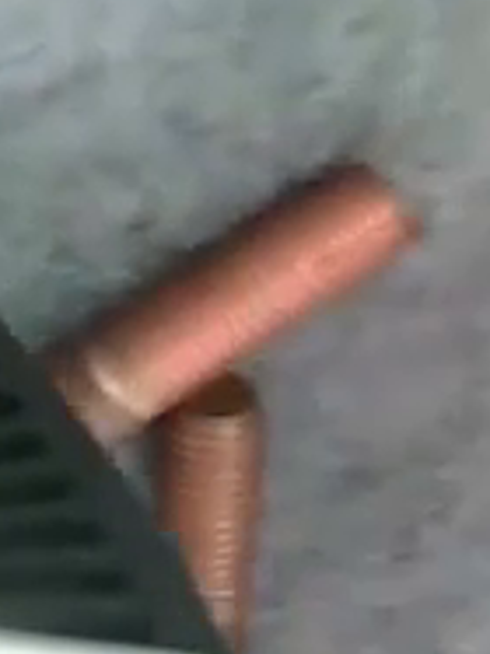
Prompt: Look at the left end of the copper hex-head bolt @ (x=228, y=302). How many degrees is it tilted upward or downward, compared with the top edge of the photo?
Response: Down by 34 degrees

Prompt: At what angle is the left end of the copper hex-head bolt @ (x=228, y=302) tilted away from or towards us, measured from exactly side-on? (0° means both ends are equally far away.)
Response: Away by 4 degrees

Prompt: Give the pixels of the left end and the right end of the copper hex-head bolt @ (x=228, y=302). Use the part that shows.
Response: (x=71, y=408) and (x=392, y=191)

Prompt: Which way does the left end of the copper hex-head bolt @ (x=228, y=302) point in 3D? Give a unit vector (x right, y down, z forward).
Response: x=-0.80, y=0.60, z=0.07

